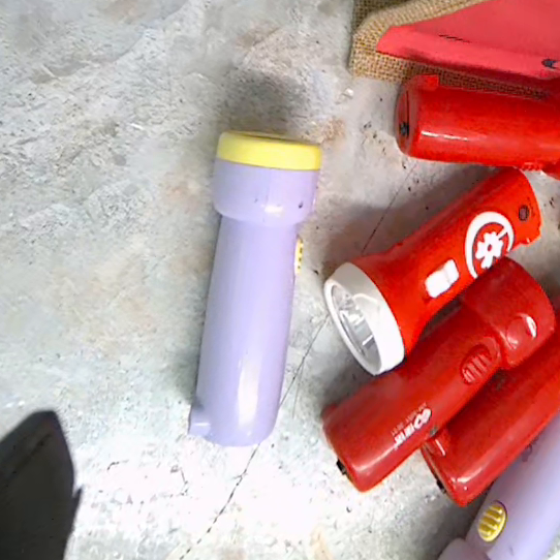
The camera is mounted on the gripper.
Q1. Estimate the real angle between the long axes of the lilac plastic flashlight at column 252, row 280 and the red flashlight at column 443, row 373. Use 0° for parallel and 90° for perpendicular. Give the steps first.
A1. Ends: upper column 267, row 135; lower column 234, row 445
Axis, lower to upper (right, down, forward): (0.08, -0.94, -0.34)
Other ends: right column 539, row 285; left column 340, row 468
Other axis, left to right: (0.82, -0.56, 0.05)
Result: 55°.

